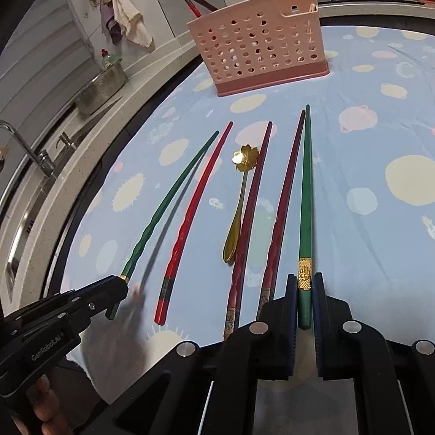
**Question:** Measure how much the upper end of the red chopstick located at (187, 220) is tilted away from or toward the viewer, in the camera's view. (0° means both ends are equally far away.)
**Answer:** Away by 31 degrees

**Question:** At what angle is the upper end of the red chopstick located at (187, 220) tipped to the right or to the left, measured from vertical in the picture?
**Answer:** Right by 20 degrees

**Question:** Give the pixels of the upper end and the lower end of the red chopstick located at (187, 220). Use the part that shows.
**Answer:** (232, 121) and (159, 324)

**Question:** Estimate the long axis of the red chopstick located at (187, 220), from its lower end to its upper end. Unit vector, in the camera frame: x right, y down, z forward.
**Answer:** (0.27, -0.84, 0.47)

